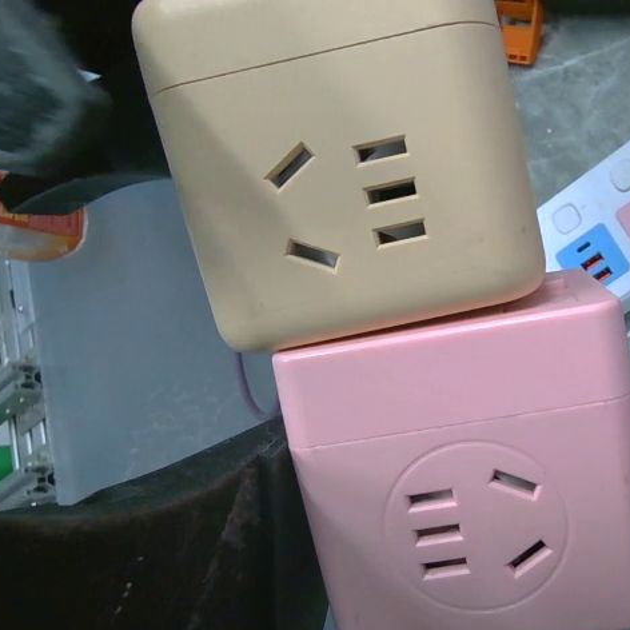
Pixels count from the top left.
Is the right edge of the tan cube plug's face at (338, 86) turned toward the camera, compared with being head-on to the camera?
Yes

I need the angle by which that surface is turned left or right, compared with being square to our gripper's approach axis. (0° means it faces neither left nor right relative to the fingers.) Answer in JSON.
{"direction": "right", "degrees": 1}

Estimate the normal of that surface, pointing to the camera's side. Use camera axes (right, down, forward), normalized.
[-0.31, 0.15, -0.94]

